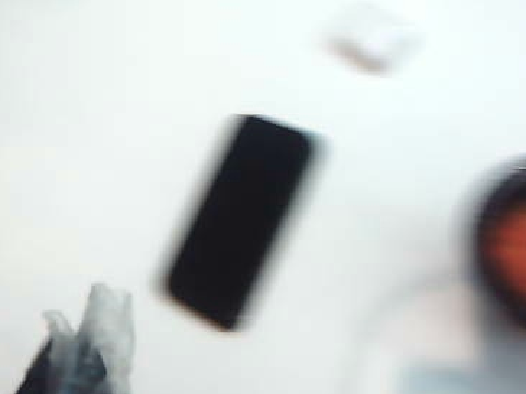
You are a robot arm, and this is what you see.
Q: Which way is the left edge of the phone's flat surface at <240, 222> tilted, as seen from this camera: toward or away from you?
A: away from me
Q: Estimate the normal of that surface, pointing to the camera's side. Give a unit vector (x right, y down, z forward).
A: [-0.36, -0.25, -0.90]
